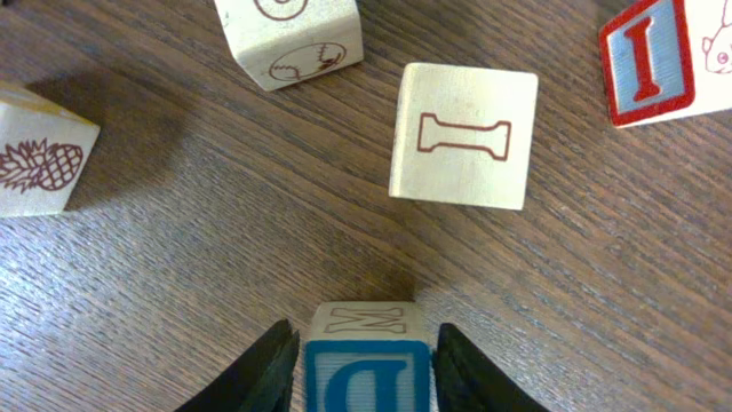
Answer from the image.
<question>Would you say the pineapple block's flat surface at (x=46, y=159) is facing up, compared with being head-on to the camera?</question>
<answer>no</answer>
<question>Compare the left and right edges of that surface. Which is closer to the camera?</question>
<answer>left</answer>
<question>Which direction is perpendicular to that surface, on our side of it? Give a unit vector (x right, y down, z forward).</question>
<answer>(0.88, 0.48, -0.02)</answer>
